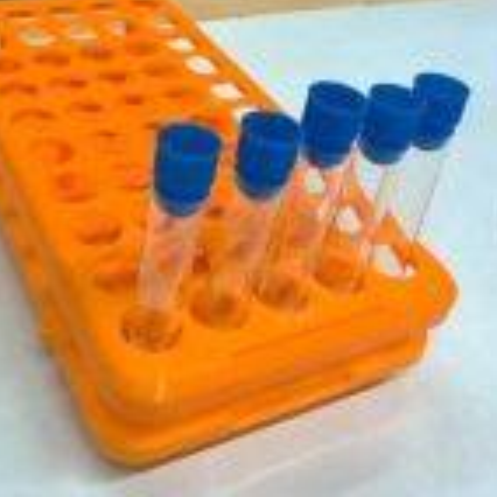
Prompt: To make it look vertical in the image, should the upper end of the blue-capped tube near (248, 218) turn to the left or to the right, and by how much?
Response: turn it left by 16°

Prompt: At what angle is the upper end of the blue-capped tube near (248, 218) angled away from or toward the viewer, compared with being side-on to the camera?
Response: toward by 46°

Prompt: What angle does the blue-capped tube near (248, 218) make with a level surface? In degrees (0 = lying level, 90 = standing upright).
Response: 84°

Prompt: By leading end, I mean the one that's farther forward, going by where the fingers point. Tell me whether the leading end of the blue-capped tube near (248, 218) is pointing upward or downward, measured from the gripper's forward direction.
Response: down

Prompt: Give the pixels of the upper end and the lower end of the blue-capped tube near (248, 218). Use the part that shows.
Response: (278, 112) and (218, 328)

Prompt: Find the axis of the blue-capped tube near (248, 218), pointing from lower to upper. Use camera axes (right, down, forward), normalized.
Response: [0.20, -0.65, -0.73]

